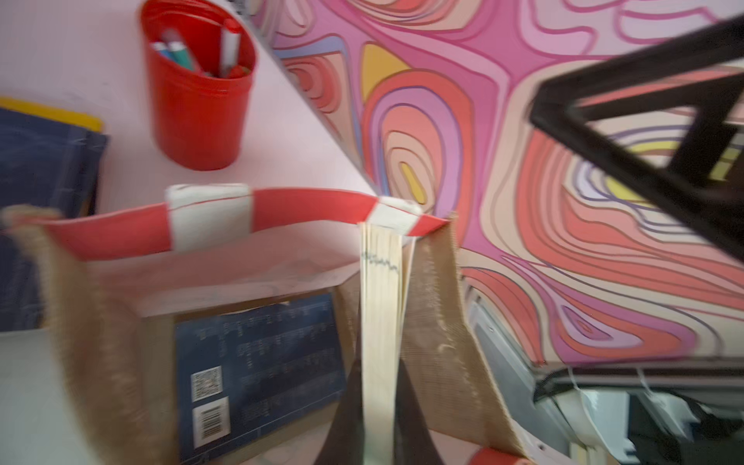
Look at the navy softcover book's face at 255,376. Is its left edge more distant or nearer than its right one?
Nearer
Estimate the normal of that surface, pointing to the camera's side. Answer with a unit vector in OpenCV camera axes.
[0.53, -0.36, -0.77]
